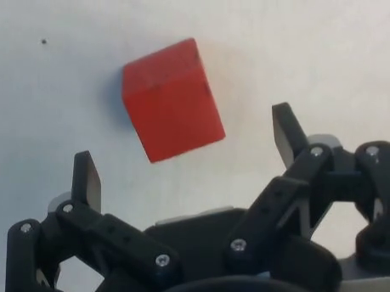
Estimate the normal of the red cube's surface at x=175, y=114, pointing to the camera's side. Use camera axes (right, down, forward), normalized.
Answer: [0.05, 0.53, -0.85]
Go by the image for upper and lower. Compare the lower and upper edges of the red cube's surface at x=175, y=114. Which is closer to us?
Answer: the upper edge
